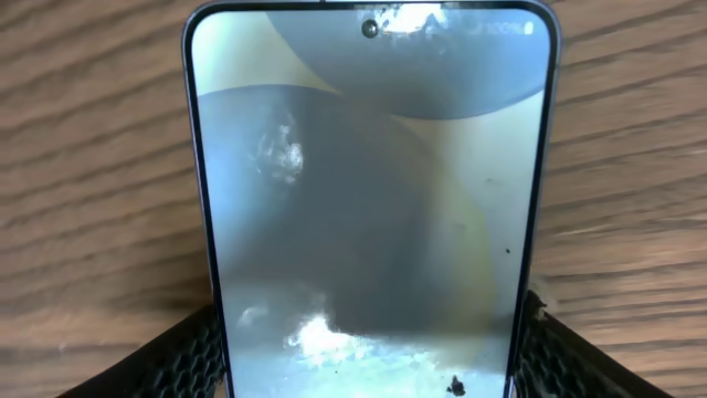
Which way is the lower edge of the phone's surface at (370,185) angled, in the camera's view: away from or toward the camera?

away from the camera

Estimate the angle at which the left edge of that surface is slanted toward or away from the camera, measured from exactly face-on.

0°

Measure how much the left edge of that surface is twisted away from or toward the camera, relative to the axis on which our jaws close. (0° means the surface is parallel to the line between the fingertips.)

away from the camera by 3°

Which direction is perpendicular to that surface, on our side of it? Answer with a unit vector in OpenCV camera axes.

x=-0.05, y=0.28, z=-0.96

